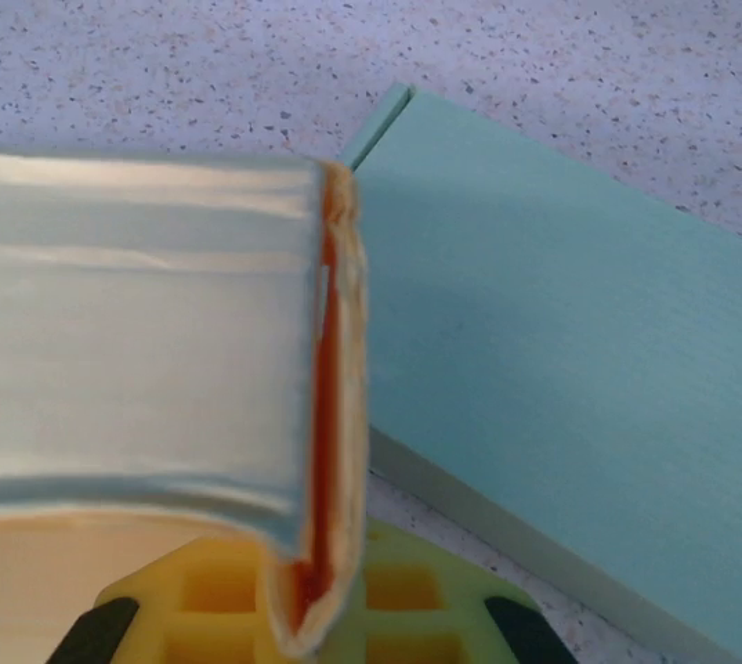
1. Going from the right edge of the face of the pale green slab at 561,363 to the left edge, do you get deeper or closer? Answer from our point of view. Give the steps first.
Normal (right, down, forward): [0.07, -0.38, -0.92]
Result: closer
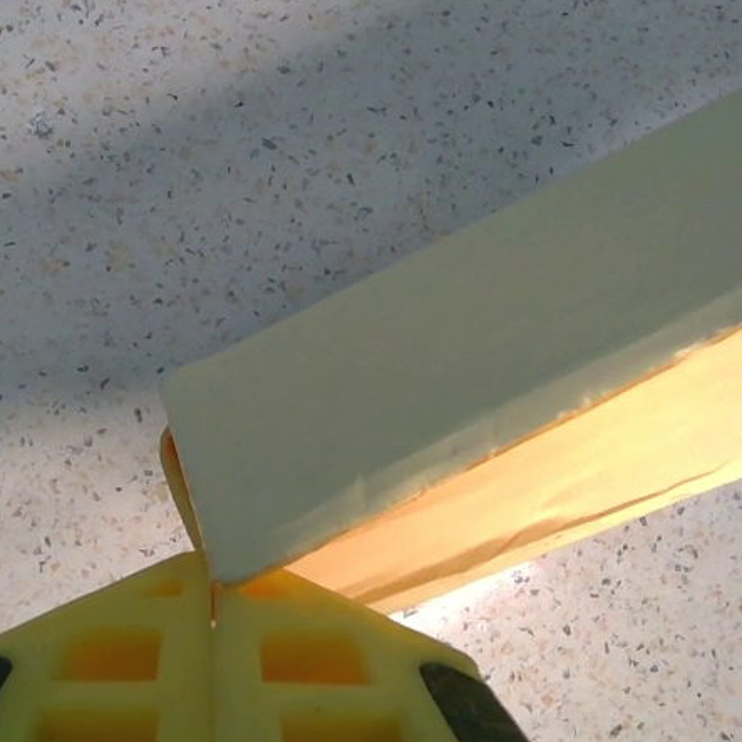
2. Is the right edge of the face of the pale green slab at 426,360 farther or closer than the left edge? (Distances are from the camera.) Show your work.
Normal (right, down, forward): [-0.17, -0.65, -0.74]
Result: closer
